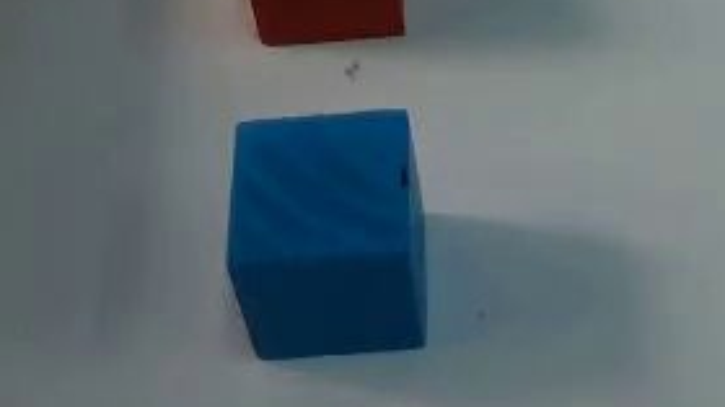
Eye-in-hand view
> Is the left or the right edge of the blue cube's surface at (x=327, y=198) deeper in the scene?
the left edge
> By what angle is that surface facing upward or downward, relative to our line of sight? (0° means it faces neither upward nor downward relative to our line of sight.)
39 degrees upward
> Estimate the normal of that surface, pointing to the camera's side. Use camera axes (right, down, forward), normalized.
(-0.11, -0.62, -0.78)
